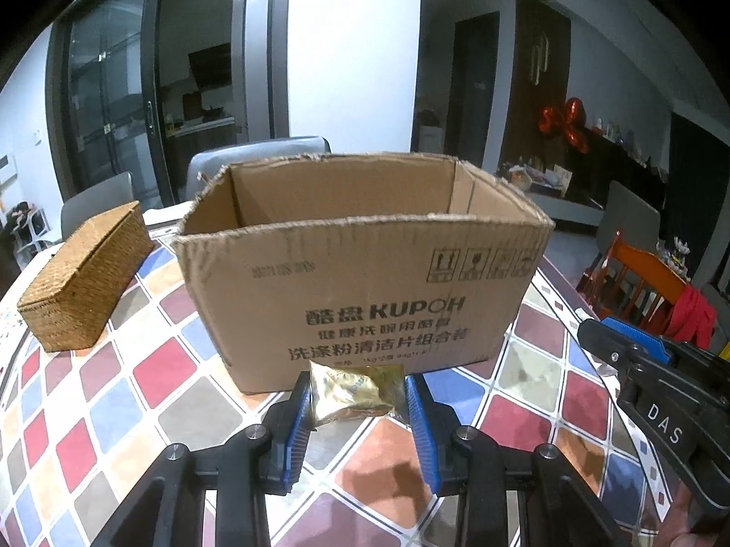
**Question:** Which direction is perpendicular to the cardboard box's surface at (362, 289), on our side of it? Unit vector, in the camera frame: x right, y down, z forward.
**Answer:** [0.18, 0.61, -0.77]

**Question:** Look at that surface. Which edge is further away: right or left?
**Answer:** the right edge

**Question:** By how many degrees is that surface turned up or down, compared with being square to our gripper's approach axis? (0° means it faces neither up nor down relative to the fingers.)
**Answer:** 30° down

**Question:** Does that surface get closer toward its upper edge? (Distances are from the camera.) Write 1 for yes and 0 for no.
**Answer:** 1

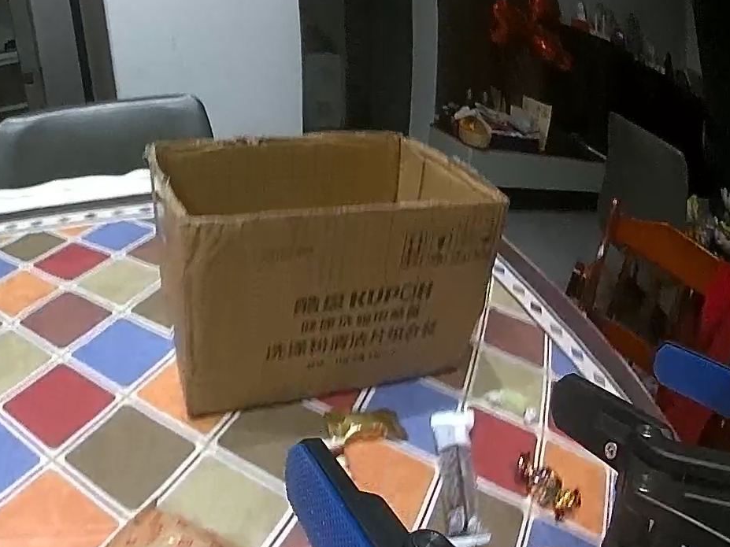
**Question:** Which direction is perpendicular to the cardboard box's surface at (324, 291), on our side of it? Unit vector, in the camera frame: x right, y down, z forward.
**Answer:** [0.43, 0.53, -0.73]

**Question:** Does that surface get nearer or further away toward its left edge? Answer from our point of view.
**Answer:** nearer

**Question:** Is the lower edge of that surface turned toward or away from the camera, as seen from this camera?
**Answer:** away from the camera

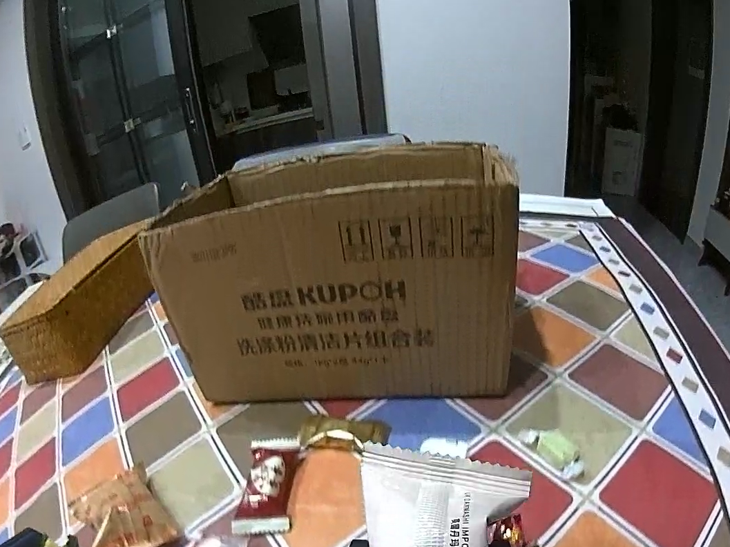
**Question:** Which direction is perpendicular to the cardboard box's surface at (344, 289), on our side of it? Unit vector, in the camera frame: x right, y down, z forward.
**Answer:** [-0.16, 0.47, -0.87]

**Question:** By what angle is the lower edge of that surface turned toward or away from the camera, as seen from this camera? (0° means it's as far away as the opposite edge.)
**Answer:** 31° away from the camera

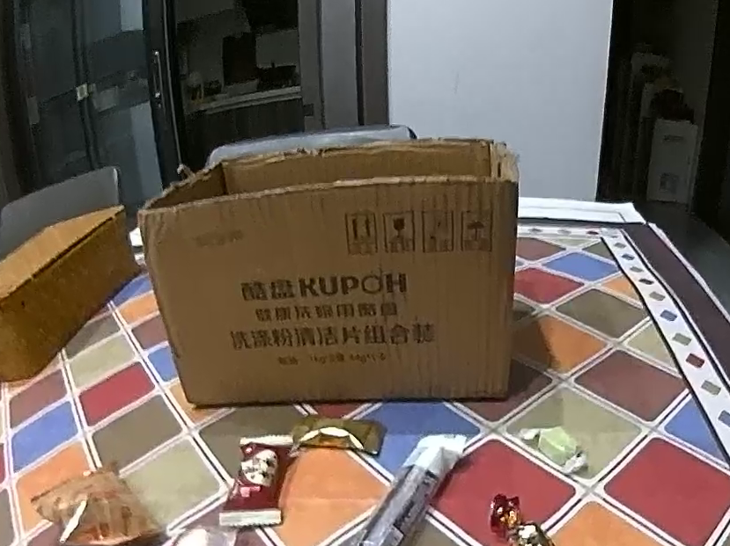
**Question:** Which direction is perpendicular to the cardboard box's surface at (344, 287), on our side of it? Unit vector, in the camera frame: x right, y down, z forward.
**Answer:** [-0.15, 0.41, -0.90]

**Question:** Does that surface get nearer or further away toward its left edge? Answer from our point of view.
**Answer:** further away

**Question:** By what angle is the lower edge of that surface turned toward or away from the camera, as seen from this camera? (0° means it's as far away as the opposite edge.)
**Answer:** 26° away from the camera

